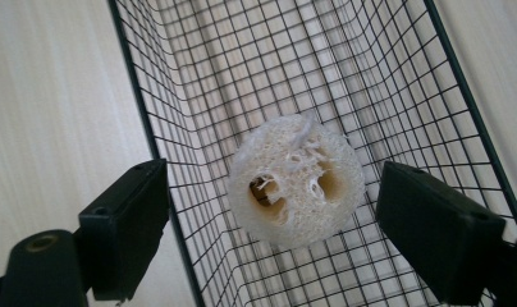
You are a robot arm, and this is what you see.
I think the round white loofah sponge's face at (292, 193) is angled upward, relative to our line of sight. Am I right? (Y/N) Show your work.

Normal (right, down, forward): (0.01, 0.18, -0.98)
Result: N

